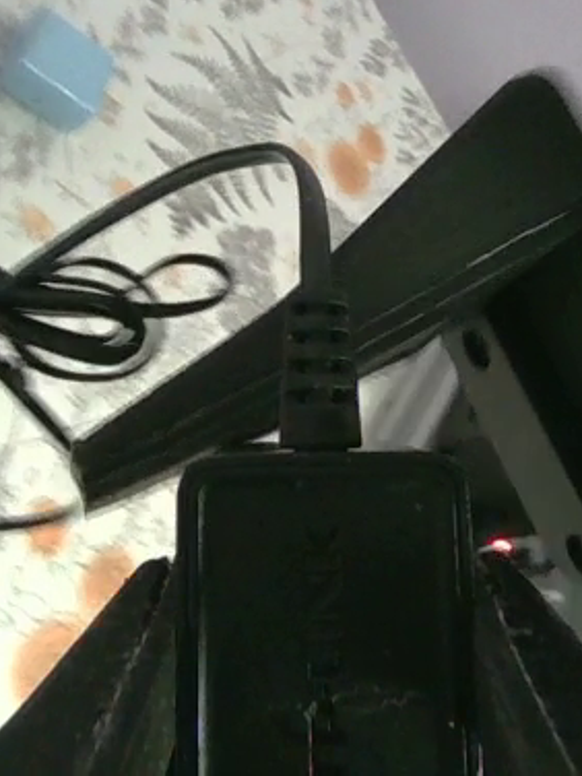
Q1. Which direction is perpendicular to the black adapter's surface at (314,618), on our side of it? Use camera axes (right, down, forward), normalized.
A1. x=-0.01, y=-0.11, z=-0.99

